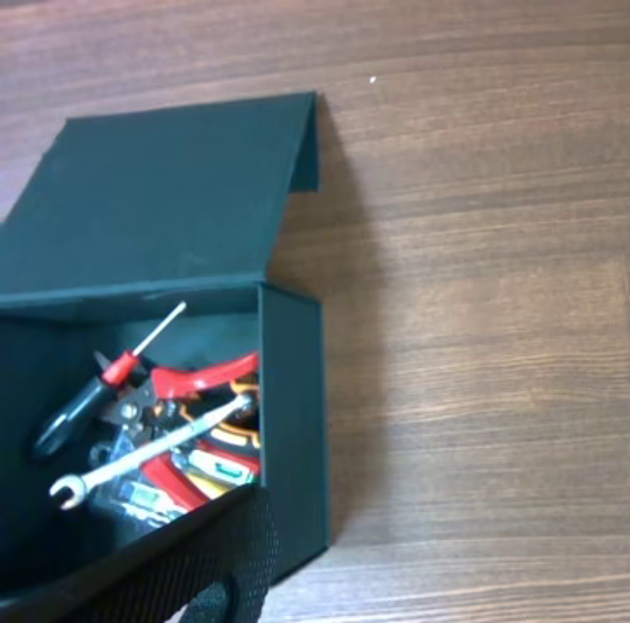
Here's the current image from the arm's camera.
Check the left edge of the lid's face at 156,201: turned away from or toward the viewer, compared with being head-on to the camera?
Away

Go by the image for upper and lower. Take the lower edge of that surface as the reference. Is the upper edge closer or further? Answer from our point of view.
Further

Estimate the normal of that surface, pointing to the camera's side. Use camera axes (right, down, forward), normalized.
[-0.40, -0.54, -0.74]

